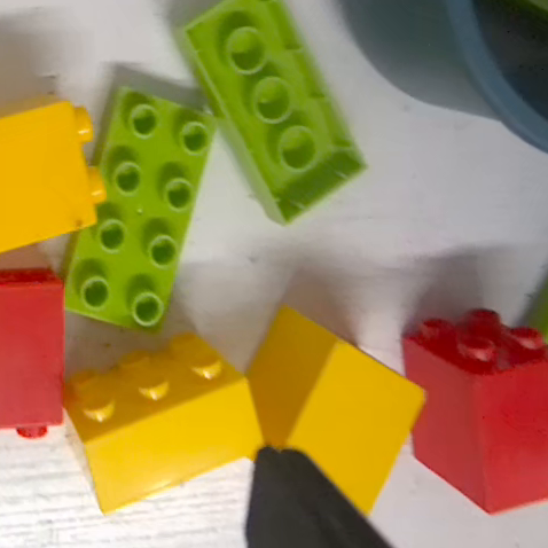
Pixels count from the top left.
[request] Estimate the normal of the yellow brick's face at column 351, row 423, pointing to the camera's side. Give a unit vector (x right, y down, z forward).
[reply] x=0.47, y=0.25, z=-0.85
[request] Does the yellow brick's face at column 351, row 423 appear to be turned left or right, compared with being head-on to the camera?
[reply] Right
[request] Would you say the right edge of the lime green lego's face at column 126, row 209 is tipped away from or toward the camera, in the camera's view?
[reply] Away from the camera
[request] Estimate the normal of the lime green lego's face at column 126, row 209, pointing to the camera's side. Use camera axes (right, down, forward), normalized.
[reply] x=0.48, y=0.22, z=-0.85
